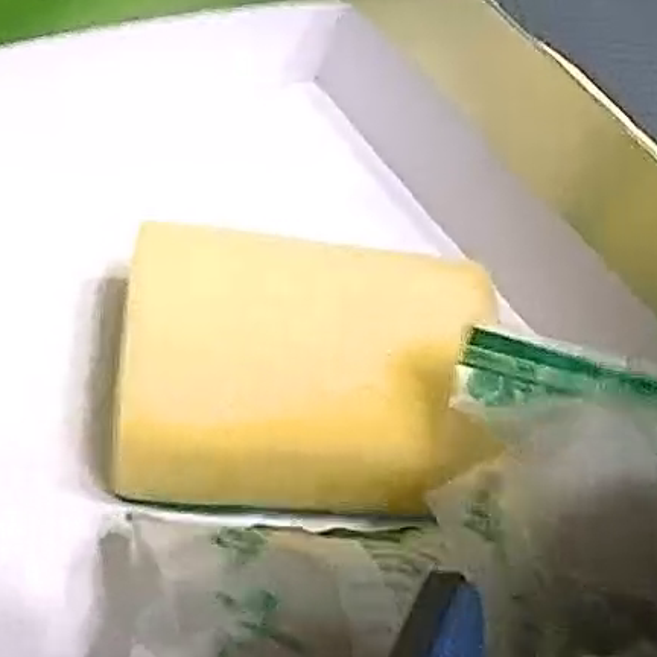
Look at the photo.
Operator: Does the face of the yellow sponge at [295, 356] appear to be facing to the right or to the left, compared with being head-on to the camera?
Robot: Right
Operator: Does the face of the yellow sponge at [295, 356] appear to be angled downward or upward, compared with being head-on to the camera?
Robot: Up
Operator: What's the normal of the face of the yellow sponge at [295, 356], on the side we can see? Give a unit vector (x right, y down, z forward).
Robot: [0.20, -0.53, -0.83]
